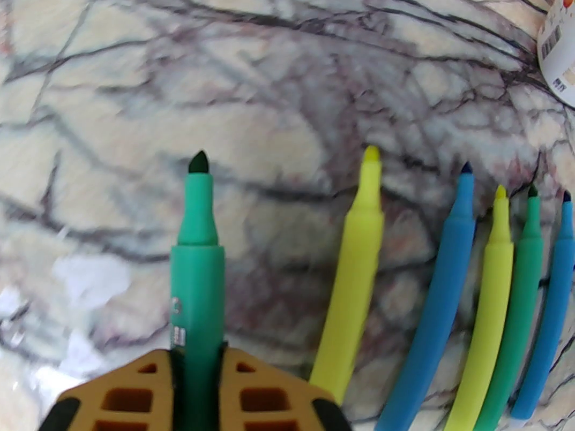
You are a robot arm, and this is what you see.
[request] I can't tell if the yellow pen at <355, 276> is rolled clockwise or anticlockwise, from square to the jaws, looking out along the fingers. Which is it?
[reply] clockwise
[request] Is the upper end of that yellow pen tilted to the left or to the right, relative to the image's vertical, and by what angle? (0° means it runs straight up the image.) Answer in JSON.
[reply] {"direction": "right", "degrees": 12}
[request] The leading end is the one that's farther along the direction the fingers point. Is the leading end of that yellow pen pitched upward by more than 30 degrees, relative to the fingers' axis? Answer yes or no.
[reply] yes
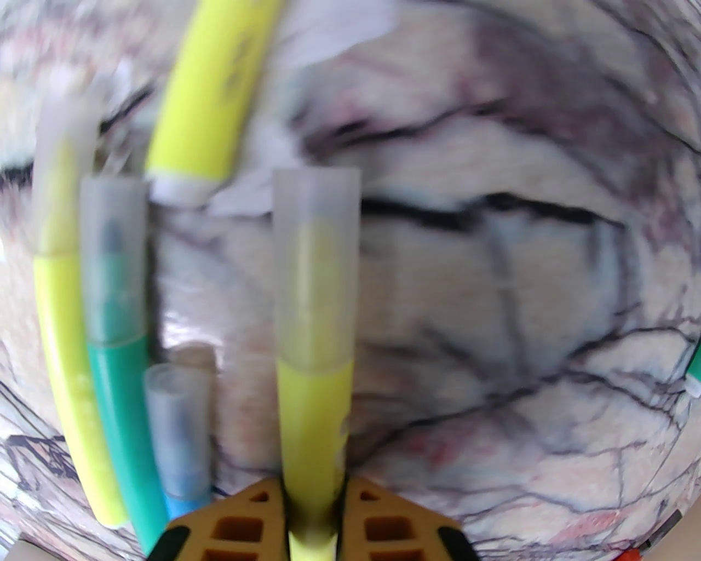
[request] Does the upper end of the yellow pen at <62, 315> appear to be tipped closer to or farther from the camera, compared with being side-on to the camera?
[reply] closer
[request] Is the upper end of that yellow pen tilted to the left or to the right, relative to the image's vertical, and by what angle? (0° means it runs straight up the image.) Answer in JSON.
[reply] {"direction": "left", "degrees": 6}
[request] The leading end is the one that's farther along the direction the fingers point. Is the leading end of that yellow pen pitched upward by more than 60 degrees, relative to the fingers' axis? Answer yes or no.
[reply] yes
